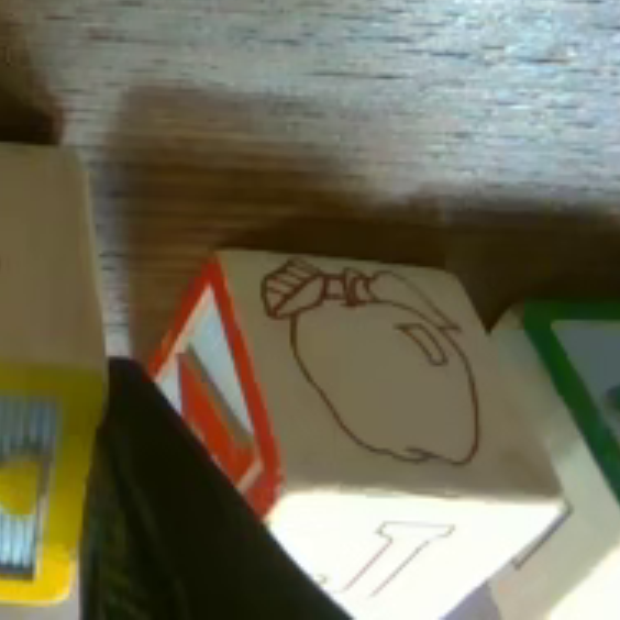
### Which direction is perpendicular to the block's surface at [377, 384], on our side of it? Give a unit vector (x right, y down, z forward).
[0.37, -0.65, -0.66]

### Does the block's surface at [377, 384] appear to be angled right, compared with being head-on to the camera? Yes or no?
yes

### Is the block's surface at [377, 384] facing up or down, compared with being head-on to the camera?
up

